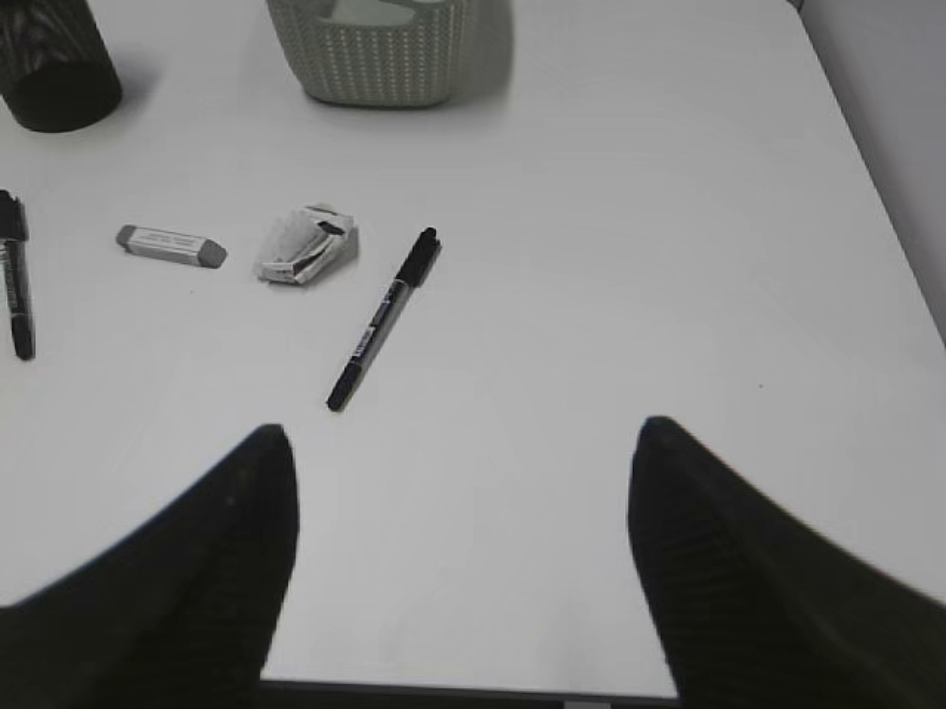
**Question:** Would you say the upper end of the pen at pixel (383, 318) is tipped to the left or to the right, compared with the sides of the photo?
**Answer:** Right

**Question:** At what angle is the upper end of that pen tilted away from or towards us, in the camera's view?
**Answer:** 32° away

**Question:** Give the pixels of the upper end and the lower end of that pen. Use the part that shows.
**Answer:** (435, 230) and (330, 409)

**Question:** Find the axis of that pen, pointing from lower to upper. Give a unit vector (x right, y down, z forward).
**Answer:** (0.36, -0.77, 0.53)

